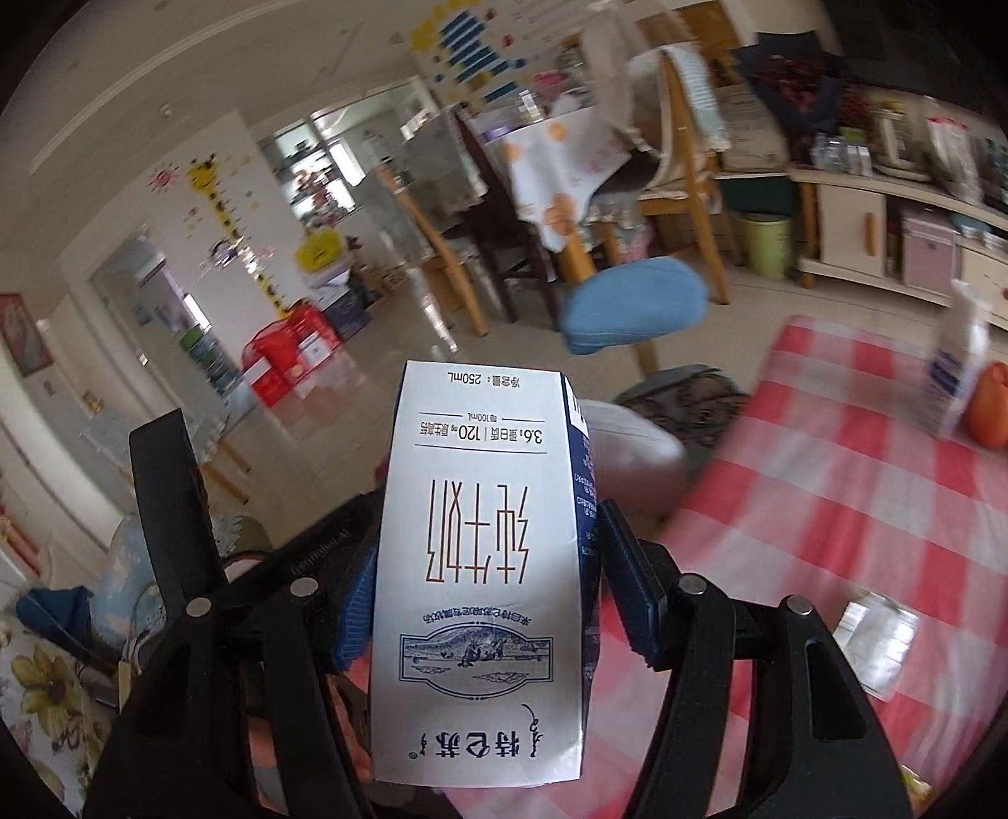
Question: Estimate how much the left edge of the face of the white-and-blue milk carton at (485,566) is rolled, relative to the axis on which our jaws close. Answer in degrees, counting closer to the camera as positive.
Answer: 8

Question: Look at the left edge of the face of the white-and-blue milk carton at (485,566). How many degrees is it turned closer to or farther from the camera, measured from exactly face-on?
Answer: 6 degrees closer

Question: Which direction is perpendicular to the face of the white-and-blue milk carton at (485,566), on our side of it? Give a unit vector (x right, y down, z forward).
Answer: [0.15, -0.51, -0.84]

